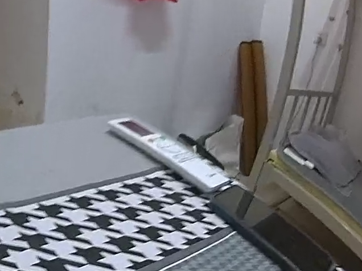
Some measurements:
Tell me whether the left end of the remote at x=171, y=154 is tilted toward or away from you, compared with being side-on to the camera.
away
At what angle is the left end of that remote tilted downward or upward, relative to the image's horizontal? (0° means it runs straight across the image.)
up by 33°
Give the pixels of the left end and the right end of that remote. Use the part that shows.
x=110, y=117 and x=229, y=193
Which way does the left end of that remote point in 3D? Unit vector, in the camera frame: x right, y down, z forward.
[-0.76, -0.41, 0.50]
